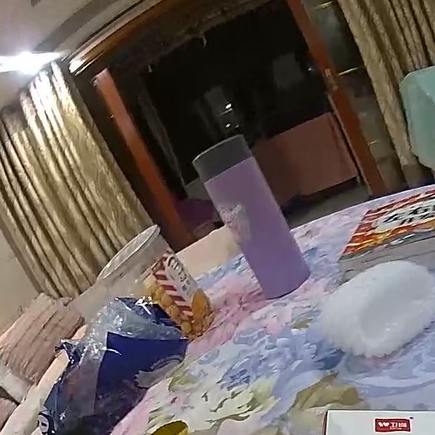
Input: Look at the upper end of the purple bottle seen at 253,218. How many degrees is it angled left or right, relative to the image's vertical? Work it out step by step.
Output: Ends: upper 214,145; lower 292,291
Result: 28° left.
